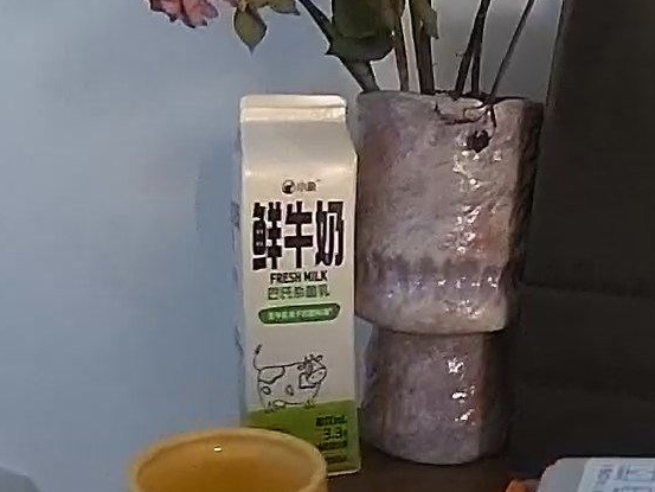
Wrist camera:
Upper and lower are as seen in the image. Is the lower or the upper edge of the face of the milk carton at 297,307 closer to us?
The upper edge.
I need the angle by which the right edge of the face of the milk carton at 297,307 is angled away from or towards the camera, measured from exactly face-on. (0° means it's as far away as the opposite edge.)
10 degrees away from the camera.
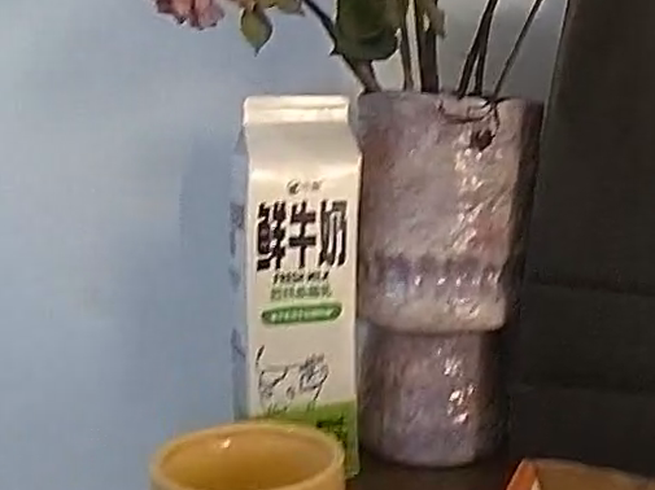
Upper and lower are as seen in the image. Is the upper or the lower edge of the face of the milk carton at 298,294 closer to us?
The upper edge.
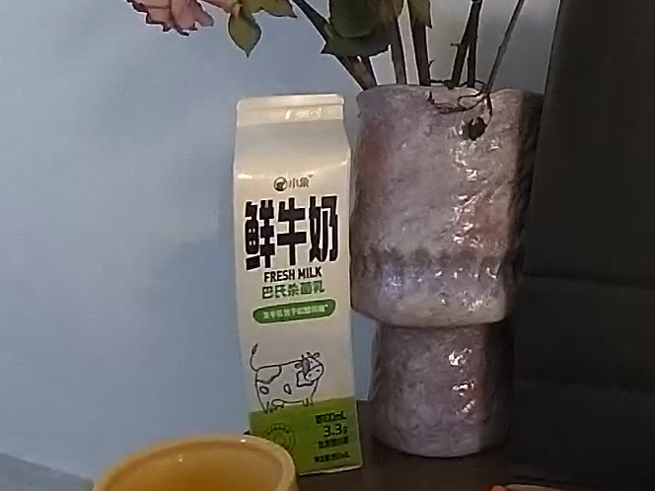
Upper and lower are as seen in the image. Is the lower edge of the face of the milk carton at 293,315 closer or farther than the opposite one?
Farther.
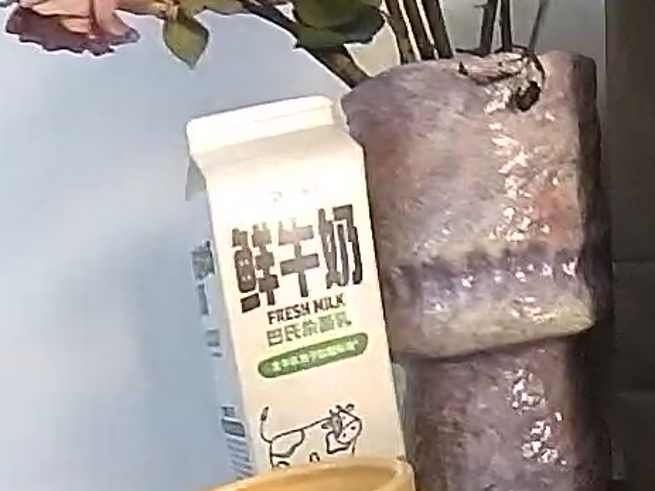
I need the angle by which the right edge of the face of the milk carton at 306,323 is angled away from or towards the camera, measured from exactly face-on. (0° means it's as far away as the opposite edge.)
15 degrees away from the camera.
